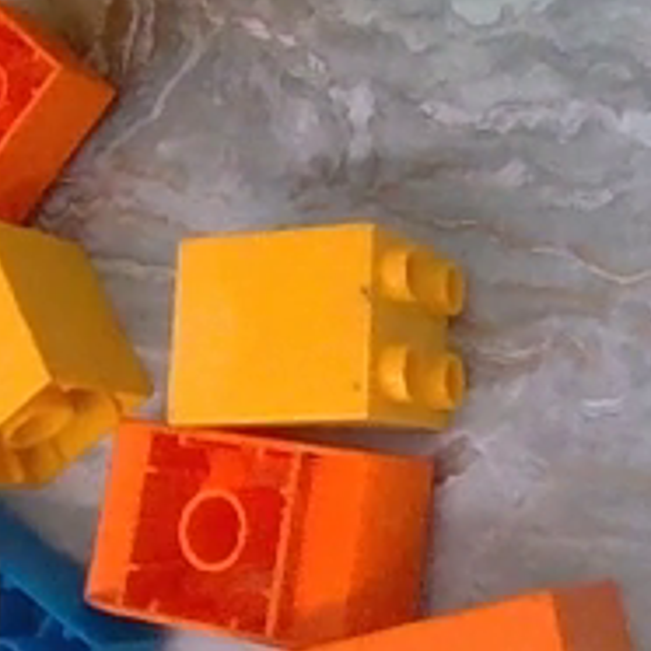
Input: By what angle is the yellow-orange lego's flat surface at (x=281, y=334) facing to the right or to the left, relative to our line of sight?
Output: 31 deg to the left
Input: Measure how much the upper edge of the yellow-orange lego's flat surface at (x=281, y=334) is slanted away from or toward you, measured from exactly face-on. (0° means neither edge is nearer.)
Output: 8 deg away from me
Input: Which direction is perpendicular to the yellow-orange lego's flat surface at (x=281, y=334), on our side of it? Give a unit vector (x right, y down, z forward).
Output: x=-0.48, y=-0.12, z=-0.87
